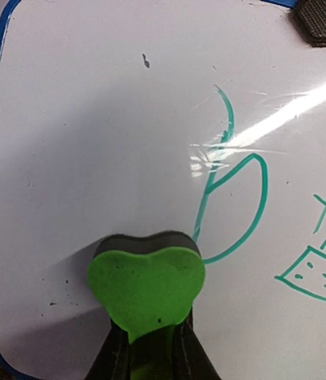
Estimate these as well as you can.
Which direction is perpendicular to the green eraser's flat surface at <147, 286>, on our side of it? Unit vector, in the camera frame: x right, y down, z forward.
x=0.05, y=0.05, z=-1.00
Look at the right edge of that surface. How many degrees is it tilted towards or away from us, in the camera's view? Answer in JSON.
{"direction": "none", "degrees": 0}
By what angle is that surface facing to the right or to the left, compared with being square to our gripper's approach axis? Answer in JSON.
{"direction": "none", "degrees": 0}
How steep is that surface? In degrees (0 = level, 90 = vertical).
39 degrees
